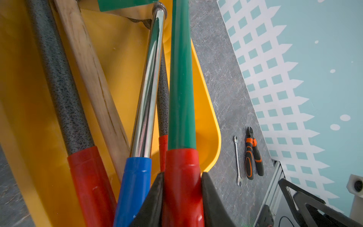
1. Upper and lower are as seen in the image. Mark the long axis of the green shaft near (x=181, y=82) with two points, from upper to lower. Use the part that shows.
(x=181, y=0) and (x=182, y=149)
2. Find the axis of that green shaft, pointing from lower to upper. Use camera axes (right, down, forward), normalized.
(0.00, -0.92, 0.39)
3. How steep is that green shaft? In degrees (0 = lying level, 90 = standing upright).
9 deg
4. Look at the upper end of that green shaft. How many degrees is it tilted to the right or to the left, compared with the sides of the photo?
0 deg
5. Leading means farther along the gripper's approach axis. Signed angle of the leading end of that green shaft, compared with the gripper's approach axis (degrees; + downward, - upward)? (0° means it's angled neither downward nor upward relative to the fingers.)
-39
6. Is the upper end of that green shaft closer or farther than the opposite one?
farther
